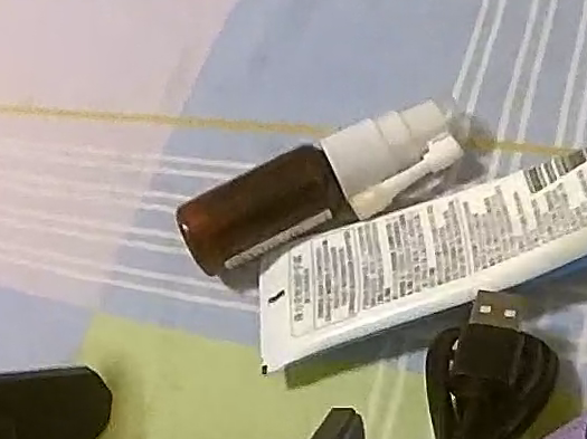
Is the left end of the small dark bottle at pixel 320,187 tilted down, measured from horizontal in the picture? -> Yes.
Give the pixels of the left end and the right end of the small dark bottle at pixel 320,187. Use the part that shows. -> 187,247 and 454,129
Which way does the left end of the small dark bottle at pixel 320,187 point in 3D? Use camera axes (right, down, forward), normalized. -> (-0.91, 0.41, 0.03)
